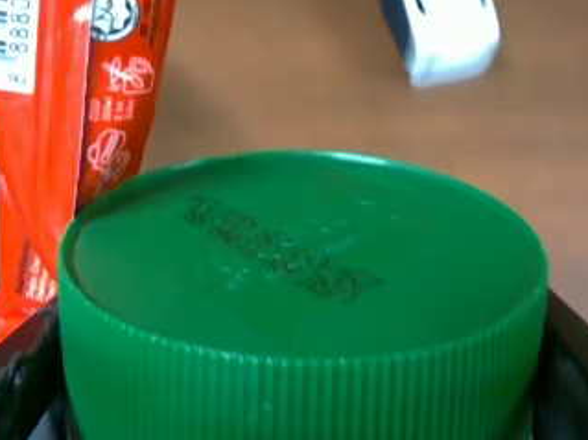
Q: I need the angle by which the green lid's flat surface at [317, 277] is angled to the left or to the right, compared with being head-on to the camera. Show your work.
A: Normal (right, down, forward): [0.03, -0.91, -0.42]
Result: To the right by 5 deg
